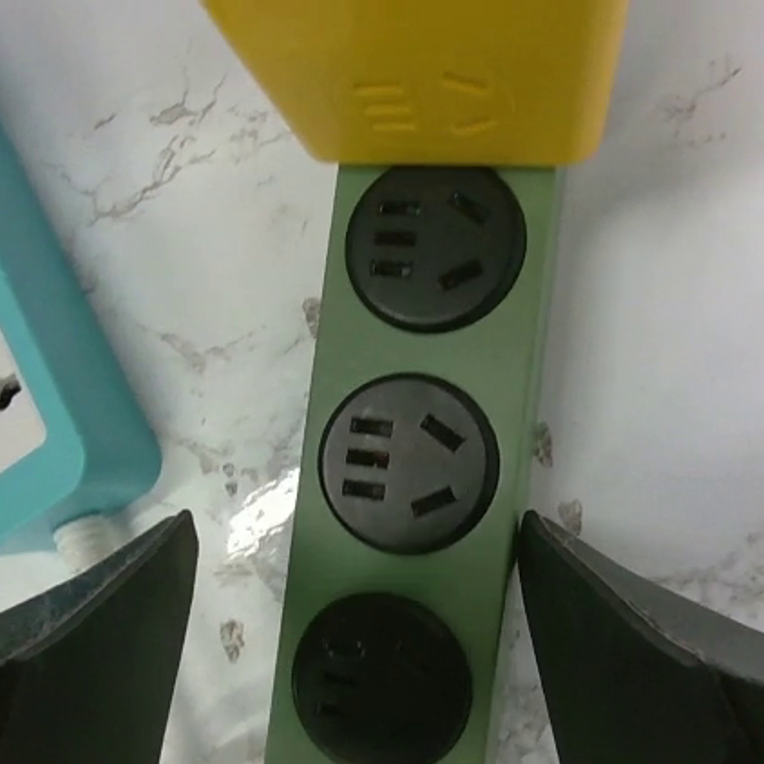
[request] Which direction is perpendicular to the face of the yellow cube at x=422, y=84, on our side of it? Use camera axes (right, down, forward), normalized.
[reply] [-0.10, 0.99, -0.13]
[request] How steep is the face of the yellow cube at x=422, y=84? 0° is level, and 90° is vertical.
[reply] 88°
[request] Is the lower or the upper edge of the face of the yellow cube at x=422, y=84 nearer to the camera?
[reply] upper
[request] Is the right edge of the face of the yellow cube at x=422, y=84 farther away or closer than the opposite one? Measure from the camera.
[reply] closer
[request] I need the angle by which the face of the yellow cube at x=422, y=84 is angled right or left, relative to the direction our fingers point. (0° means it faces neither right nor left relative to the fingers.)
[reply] left by 8°
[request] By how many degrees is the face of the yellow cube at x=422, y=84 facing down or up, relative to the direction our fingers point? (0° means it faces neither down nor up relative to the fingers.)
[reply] down by 37°
